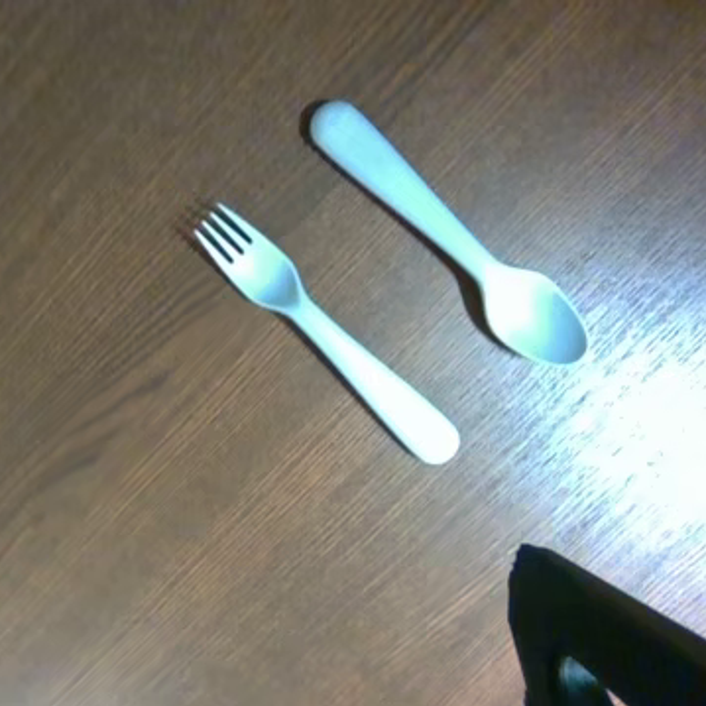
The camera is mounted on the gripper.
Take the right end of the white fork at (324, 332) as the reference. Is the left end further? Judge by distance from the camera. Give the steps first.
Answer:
Ends: left (206, 216); right (451, 457)
Axis, right to left (right, down, forward): x=-0.68, y=-0.69, z=-0.24
Result: no
